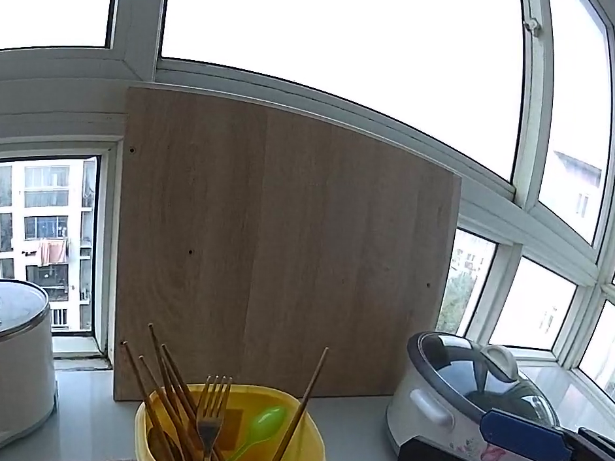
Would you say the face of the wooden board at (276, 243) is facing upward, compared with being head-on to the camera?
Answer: Nope.
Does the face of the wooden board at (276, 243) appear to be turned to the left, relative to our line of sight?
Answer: Nope.
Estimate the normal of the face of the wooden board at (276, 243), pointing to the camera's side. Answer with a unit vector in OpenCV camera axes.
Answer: x=0.49, y=0.10, z=-0.87
